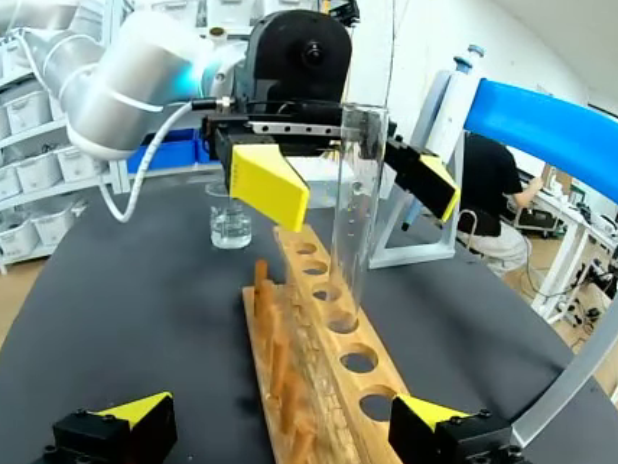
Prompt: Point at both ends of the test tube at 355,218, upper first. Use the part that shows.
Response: 364,105 and 339,332

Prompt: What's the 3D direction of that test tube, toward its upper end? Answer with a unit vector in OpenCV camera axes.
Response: (0.03, -0.89, -0.46)

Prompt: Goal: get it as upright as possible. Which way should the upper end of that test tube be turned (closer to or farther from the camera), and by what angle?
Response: Turn it farther from the camera by 1°.

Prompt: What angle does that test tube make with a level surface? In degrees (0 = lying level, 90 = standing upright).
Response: 87°.

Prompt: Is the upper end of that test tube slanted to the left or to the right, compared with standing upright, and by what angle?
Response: Left by 2°.

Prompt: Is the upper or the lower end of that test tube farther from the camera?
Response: Lower.

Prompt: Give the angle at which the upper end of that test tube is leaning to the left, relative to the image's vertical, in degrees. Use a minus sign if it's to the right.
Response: -6

